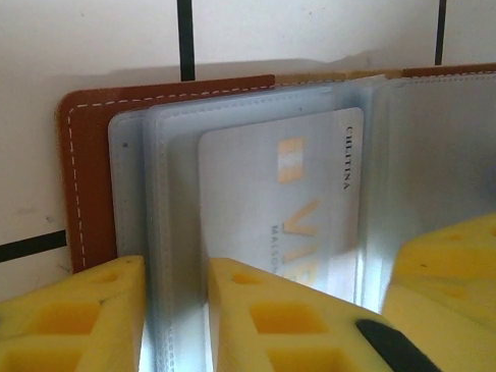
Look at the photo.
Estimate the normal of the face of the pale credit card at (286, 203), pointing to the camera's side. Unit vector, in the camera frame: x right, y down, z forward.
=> (0.62, 0.25, -0.74)
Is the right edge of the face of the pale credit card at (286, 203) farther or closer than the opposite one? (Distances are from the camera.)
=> farther
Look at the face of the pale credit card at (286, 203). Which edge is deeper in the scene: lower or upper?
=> the lower edge
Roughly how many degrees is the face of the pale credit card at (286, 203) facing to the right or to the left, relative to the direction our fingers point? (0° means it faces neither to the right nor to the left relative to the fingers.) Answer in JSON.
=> {"direction": "right", "degrees": 29}
